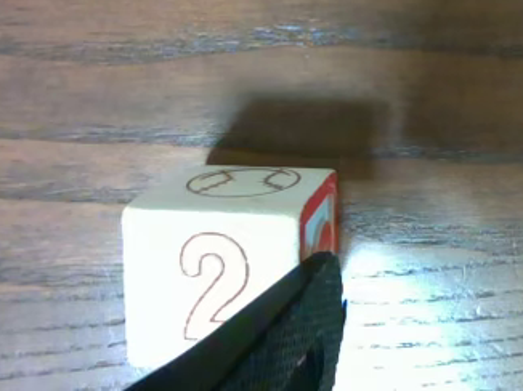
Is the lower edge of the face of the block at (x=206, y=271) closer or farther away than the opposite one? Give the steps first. Normal (right, down, forward): (-0.35, 0.28, -0.90)
Result: farther away
